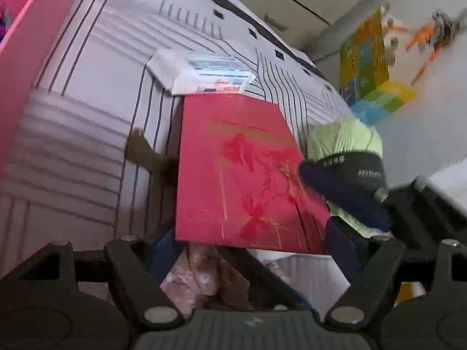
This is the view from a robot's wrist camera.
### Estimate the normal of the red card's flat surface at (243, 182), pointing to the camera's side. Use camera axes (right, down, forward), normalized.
(0.25, -0.73, -0.64)

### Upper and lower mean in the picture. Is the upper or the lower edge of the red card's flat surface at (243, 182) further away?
The upper edge.

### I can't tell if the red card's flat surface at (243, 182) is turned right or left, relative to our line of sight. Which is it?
Right.

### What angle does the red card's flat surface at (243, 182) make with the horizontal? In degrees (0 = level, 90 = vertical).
29°.

